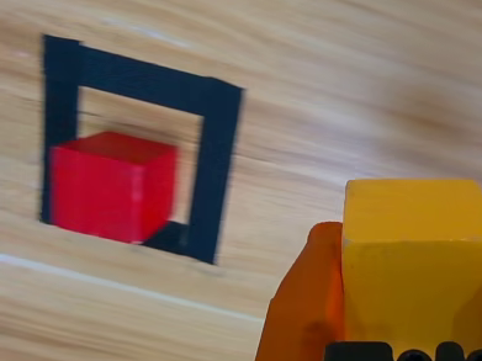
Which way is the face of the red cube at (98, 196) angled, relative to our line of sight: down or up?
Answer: Down.
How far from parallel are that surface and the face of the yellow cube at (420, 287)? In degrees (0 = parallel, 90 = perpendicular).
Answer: 9°.
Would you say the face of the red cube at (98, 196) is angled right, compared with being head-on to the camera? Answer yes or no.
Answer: No.
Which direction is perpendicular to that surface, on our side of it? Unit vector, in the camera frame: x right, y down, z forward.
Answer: [-0.32, 0.27, -0.91]
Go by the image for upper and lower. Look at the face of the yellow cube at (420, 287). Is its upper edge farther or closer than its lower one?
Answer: Closer.
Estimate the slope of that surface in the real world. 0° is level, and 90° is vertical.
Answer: 9°.
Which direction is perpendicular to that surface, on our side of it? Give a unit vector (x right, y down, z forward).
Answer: [-0.21, 0.39, -0.90]
